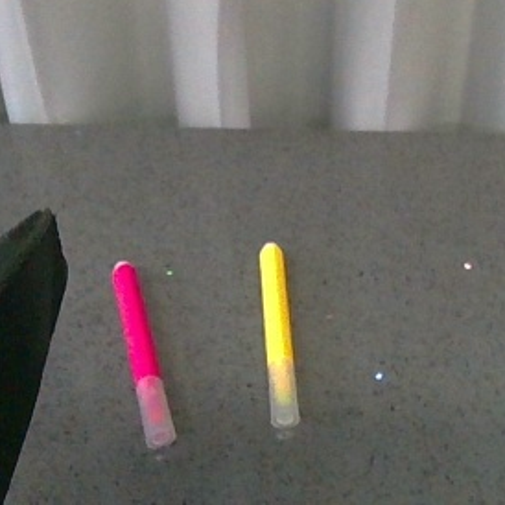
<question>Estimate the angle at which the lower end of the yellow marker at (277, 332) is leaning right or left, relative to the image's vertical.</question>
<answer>Right by 5 deg</answer>
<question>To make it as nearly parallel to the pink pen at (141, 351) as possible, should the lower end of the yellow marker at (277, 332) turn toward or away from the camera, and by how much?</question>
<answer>Turn it toward the camera by 3 deg</answer>
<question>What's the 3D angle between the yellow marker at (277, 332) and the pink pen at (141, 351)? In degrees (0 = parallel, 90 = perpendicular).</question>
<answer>15 deg</answer>
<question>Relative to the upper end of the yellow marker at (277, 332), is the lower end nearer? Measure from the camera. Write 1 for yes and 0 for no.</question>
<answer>1</answer>
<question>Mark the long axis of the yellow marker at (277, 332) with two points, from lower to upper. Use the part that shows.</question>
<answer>(286, 427) and (270, 243)</answer>
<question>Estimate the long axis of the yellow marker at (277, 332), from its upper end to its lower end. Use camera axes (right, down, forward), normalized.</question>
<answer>(0.06, 0.79, -0.61)</answer>
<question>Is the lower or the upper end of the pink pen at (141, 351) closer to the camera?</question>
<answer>The lower end</answer>
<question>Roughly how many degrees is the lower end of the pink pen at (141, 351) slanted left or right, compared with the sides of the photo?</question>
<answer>Right by 12 deg</answer>
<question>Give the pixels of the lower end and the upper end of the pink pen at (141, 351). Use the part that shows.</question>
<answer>(162, 447) and (121, 261)</answer>
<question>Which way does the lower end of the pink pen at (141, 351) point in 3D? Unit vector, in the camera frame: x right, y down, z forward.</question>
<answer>(0.30, 0.69, -0.66)</answer>
